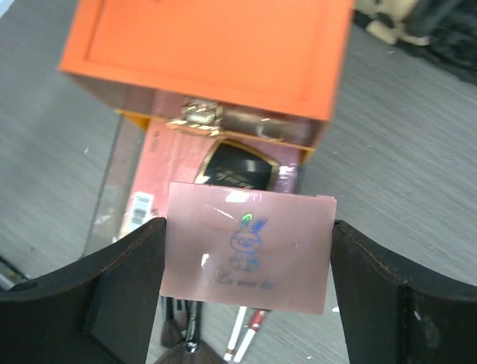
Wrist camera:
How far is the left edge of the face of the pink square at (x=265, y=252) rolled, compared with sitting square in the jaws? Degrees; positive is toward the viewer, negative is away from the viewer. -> 7
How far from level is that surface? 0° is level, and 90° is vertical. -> 14 degrees
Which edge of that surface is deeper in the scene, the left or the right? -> Right
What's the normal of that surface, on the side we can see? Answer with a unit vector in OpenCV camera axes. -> x=0.09, y=0.03, z=-1.00
